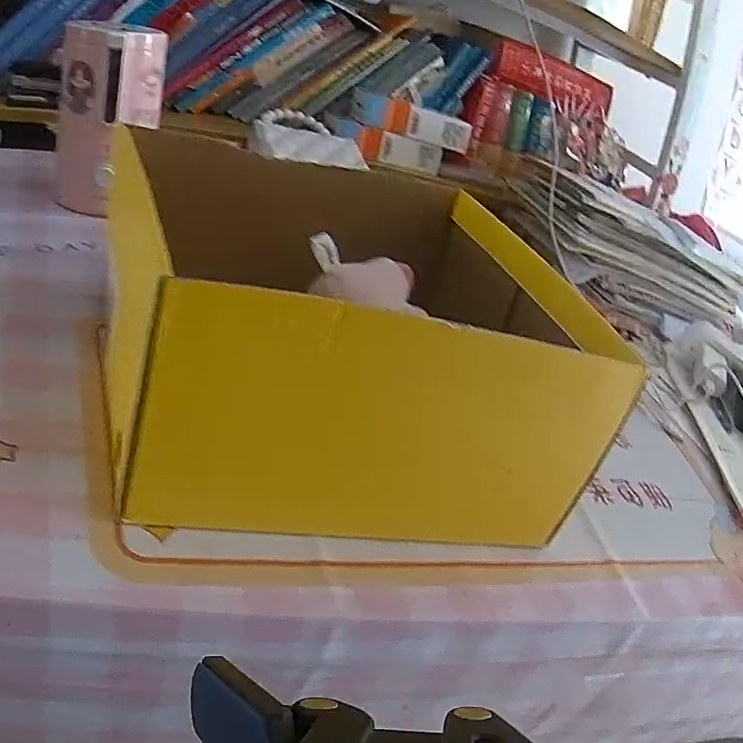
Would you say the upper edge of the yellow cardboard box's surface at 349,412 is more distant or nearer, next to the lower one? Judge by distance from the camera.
Nearer
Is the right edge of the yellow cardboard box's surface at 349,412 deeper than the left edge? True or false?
True
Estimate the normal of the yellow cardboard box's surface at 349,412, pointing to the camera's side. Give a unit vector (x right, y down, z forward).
x=0.32, y=0.57, z=-0.76
